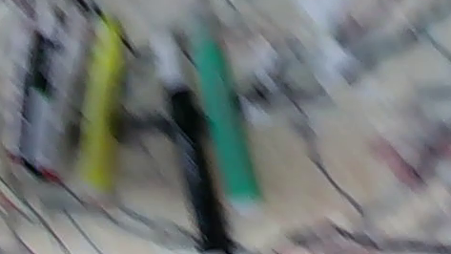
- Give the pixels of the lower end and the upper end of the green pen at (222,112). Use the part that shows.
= (246,203) and (199,18)
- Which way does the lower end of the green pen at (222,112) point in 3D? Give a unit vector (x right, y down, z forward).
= [0.22, 0.92, -0.32]
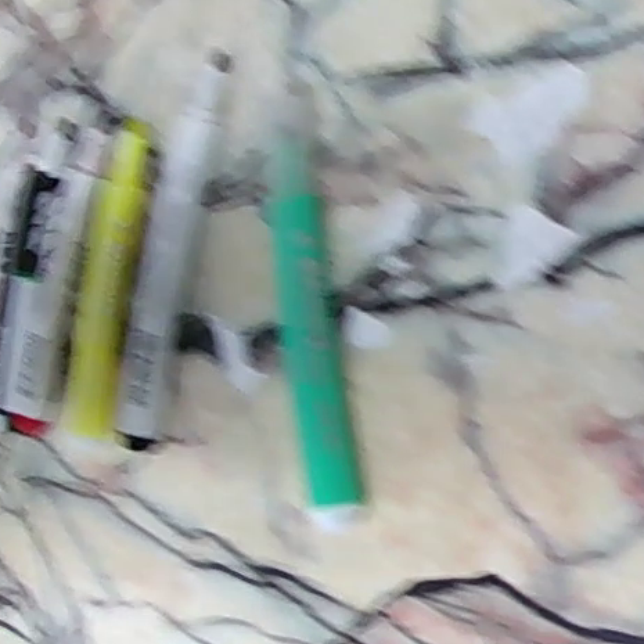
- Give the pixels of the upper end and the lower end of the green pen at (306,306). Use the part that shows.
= (285,84) and (344,528)
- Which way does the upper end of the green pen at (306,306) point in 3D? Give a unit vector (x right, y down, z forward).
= [-0.15, -0.93, 0.32]
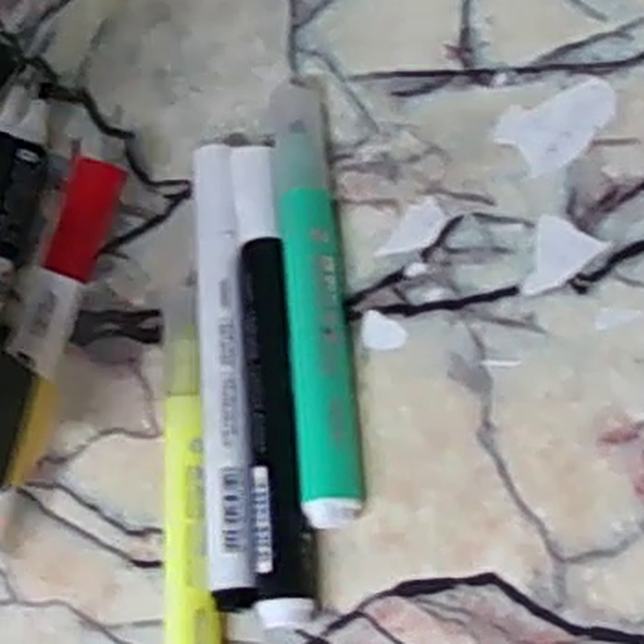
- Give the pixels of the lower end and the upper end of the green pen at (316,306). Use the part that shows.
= (336,528) and (292,83)
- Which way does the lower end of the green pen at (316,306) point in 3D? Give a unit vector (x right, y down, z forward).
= [0.09, 0.92, -0.39]
